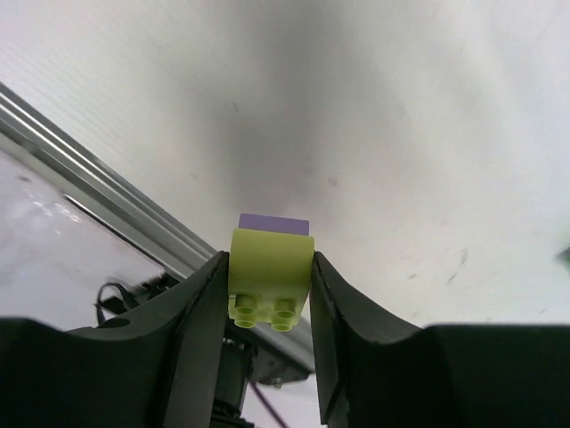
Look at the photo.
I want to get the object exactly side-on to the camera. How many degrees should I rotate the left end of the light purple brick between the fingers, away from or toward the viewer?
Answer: 0 degrees
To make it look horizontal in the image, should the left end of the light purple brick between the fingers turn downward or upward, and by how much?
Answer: Turn it 6 degrees downward
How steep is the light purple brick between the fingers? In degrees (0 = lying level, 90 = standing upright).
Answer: 4 degrees
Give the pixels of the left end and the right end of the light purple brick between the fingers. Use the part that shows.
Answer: (239, 220) and (309, 228)
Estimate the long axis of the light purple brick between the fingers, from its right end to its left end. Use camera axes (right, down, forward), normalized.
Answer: x=-0.99, y=-0.11, z=-0.02
